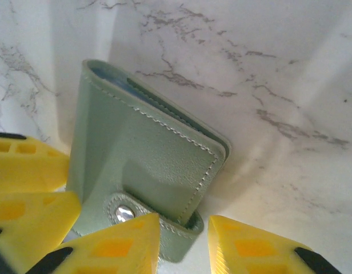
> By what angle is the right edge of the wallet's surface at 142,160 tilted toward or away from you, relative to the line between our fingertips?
22 degrees toward.
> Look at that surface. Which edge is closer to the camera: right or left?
Right.
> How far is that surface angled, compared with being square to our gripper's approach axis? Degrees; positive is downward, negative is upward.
-5
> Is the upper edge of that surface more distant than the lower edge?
No.
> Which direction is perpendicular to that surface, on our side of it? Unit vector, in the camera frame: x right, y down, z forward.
x=-0.42, y=0.30, z=-0.86
